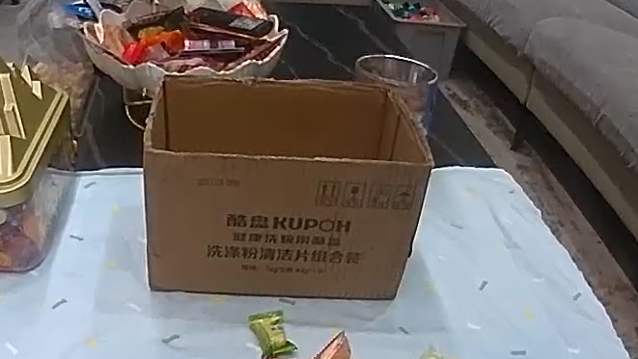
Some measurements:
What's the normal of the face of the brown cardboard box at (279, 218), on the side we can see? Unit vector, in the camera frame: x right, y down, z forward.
x=0.10, y=0.57, z=-0.82
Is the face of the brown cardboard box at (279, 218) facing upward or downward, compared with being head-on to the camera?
downward
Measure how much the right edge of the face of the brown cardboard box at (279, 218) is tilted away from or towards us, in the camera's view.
3° away from us
